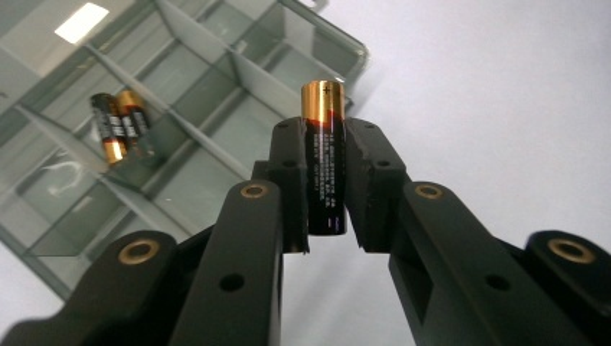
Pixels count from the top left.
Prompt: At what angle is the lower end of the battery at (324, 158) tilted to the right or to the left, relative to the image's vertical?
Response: to the right by 2°

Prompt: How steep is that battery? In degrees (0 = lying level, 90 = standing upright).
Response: 12°

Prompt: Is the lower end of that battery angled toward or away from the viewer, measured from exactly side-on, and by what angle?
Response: toward the viewer by 6°

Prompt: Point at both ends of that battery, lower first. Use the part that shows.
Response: (326, 234) and (322, 81)

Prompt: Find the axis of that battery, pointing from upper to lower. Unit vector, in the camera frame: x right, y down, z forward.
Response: x=0.02, y=1.00, z=-0.05

